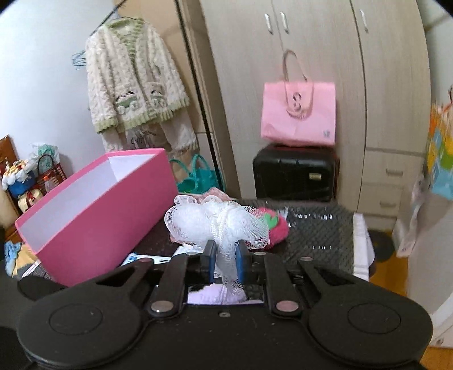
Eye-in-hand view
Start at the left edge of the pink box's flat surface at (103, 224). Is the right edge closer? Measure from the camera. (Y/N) N
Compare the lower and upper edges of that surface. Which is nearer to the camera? the upper edge
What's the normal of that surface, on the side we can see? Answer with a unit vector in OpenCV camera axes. (0.91, 0.07, -0.42)
